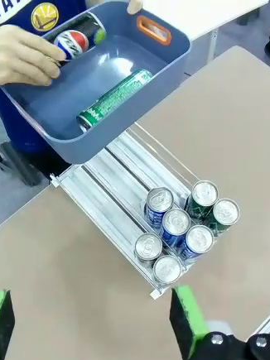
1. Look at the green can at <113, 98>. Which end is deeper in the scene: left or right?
Right
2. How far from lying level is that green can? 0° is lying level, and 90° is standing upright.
0°
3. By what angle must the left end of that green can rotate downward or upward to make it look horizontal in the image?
Turn it up by 38°
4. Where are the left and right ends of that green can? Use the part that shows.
<79, 126> and <149, 71>
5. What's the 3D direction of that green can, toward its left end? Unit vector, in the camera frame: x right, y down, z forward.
[-0.72, 0.65, -0.25]
